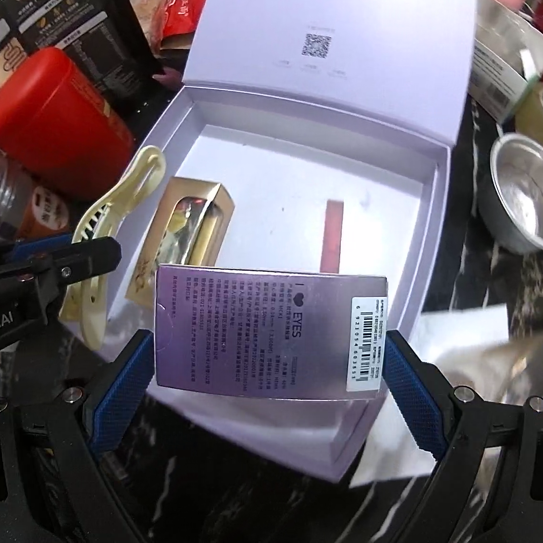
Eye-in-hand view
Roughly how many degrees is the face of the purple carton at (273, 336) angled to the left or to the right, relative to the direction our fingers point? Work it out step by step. Normal (right, down, forward): (-0.01, -0.03, -1.00)
Fingers: (-0.01, -0.33, 0.94)
Result: 2 degrees left
